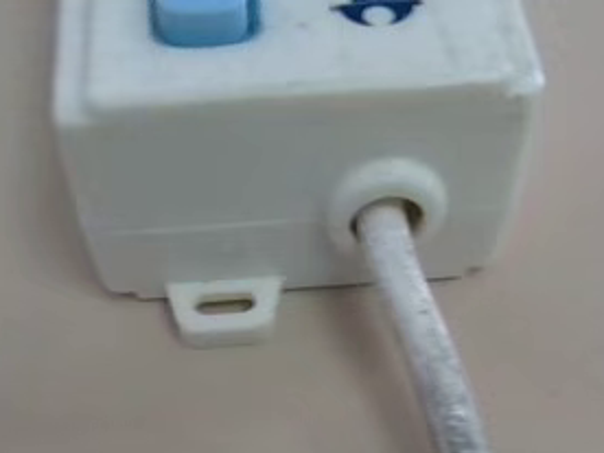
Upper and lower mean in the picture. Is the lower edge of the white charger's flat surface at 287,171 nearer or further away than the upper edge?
further away
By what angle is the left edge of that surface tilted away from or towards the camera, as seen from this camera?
3° towards the camera
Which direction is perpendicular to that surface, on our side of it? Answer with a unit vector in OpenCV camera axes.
(0.05, 0.65, -0.76)
